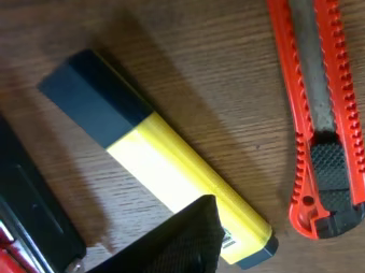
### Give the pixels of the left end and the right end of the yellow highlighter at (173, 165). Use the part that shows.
(58, 65) and (274, 253)

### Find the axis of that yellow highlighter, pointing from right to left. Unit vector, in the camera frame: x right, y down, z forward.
x=-0.71, y=-0.70, z=-0.12

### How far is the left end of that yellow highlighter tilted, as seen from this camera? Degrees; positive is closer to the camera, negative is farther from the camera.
10

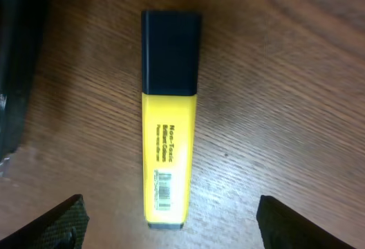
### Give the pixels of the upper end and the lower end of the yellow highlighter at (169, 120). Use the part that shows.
(172, 11) and (166, 229)

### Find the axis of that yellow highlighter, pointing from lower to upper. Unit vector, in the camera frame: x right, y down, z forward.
x=0.05, y=-0.92, z=-0.40

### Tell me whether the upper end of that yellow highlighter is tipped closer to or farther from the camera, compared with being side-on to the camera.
closer

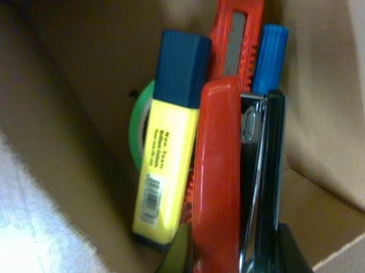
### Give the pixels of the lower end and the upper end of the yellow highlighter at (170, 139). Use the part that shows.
(151, 248) and (188, 32)

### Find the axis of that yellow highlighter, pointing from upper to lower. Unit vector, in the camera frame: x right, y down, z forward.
x=-0.17, y=0.96, z=0.23

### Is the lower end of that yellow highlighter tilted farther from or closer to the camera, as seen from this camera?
farther

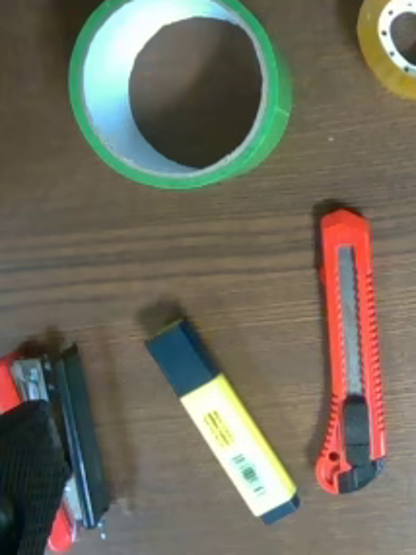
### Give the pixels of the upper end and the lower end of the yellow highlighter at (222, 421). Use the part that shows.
(161, 329) and (286, 517)

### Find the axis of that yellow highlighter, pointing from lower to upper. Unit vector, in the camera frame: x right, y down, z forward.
x=-0.53, y=-0.84, z=-0.10

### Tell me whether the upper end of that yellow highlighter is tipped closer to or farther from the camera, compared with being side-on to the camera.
closer

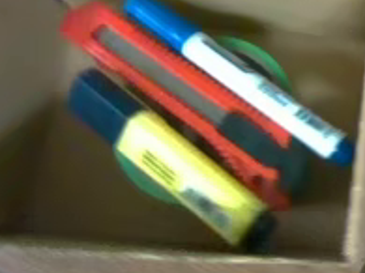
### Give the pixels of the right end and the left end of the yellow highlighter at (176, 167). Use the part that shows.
(269, 246) and (73, 80)

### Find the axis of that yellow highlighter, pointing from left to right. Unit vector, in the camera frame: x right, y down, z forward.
x=0.69, y=0.64, z=-0.34

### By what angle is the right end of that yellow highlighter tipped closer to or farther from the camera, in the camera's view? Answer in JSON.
{"direction": "closer", "degrees": 19}

